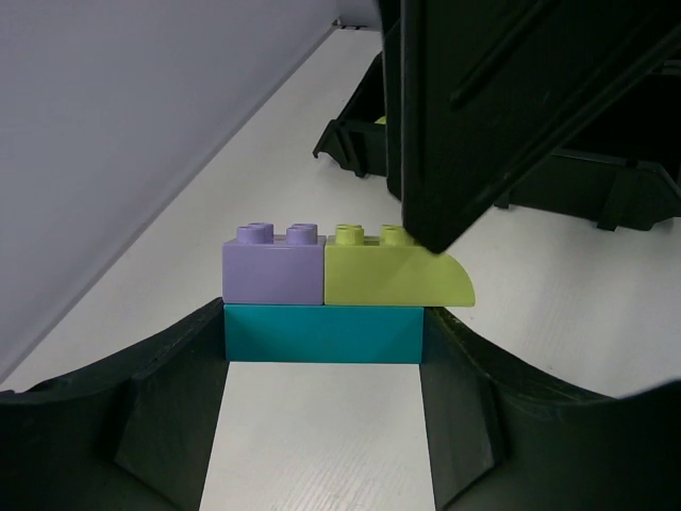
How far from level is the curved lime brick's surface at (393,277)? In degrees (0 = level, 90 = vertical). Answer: 44 degrees
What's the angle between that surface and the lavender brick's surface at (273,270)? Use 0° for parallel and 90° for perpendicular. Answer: 2 degrees
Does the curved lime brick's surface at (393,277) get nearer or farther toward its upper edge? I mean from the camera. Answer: nearer
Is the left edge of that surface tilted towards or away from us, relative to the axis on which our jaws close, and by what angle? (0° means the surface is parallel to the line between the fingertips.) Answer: 0 degrees
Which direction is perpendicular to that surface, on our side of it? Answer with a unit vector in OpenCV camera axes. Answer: (0.00, 0.11, -0.99)
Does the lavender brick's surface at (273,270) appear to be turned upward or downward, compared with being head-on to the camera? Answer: down
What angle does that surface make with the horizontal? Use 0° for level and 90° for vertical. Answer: 46 degrees
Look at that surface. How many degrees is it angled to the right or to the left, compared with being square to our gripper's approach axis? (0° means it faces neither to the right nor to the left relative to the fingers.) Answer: 1 degree left
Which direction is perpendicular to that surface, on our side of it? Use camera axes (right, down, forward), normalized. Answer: (-0.01, 0.15, -0.99)
